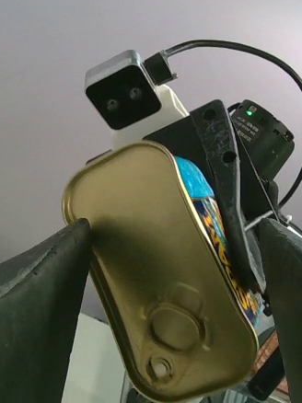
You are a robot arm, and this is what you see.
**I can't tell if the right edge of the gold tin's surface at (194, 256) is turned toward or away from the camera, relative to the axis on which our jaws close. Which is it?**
toward

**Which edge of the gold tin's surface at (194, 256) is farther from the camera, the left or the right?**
left

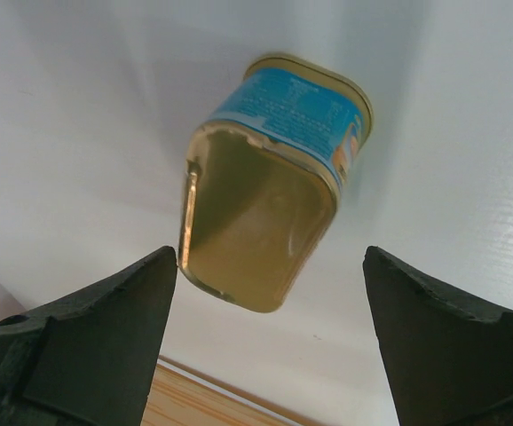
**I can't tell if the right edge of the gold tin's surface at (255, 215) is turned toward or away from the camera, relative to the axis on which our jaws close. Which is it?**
toward

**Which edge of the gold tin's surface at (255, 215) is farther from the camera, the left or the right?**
left

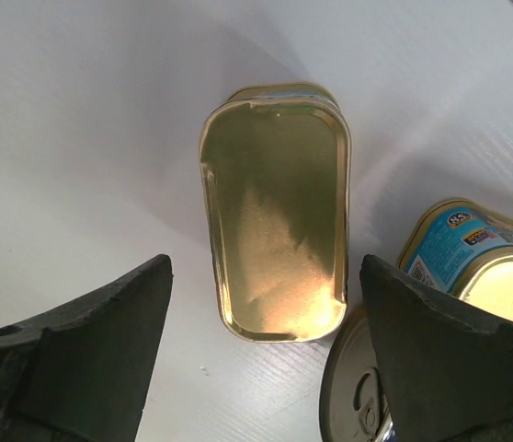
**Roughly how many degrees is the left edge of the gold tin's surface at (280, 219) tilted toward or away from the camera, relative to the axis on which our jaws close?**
away by 4°

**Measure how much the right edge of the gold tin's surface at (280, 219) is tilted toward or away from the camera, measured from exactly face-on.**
toward by 2°

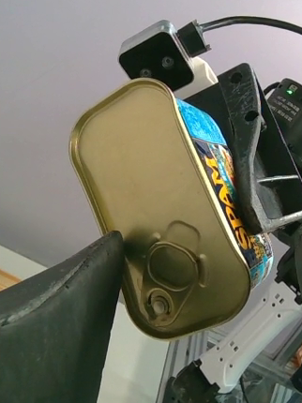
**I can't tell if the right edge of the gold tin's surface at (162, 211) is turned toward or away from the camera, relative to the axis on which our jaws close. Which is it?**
toward

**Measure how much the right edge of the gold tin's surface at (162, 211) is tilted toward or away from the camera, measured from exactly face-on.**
toward by 29°

